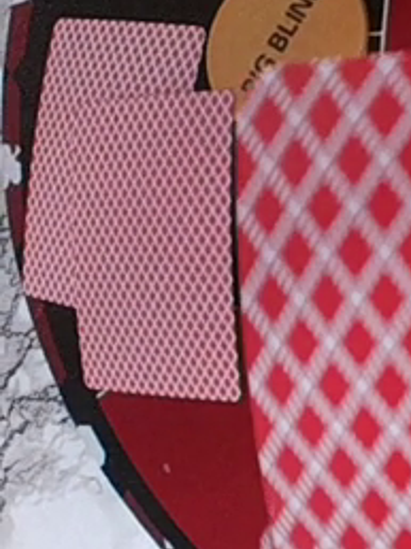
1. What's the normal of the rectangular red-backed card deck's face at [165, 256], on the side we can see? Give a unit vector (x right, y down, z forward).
(-0.54, 0.15, -0.83)
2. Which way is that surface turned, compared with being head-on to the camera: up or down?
down
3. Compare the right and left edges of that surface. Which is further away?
left
